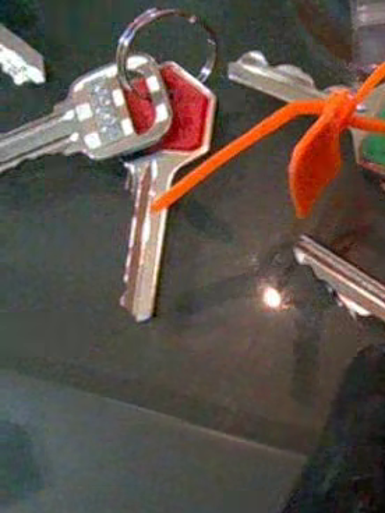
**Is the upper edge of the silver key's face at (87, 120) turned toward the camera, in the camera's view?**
nope

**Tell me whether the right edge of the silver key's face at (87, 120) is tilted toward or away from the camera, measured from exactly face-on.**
toward

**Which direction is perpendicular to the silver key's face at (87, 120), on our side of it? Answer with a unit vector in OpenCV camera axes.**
[-0.52, -0.08, -0.85]

